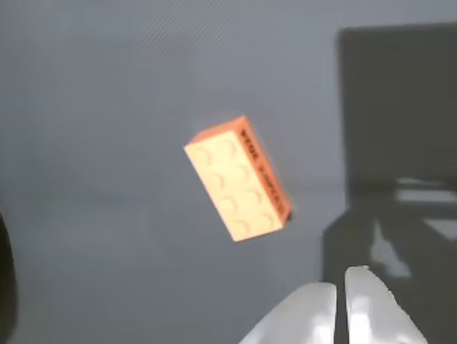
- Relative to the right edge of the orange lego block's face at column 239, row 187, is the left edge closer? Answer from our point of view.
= No.
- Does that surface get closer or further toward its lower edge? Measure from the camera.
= Further.
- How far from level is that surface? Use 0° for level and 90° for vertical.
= 1°.
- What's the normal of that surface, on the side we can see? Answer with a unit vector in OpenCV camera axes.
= [-0.37, 0.44, -0.82]
